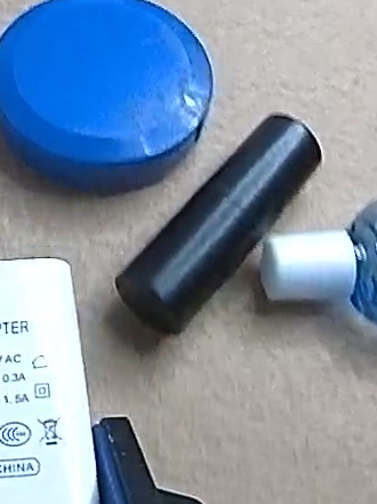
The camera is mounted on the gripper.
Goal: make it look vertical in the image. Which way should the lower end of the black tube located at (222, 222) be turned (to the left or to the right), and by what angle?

turn it to the right by 40°

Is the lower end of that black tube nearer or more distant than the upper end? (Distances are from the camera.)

nearer

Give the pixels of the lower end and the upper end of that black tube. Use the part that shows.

(139, 319) and (302, 123)

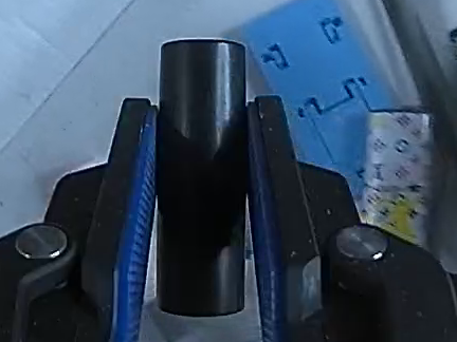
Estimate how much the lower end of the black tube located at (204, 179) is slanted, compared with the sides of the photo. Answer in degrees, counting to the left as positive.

2

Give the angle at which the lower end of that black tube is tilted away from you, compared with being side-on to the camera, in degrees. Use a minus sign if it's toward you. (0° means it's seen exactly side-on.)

7

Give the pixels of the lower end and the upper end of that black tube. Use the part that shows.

(199, 318) and (208, 39)

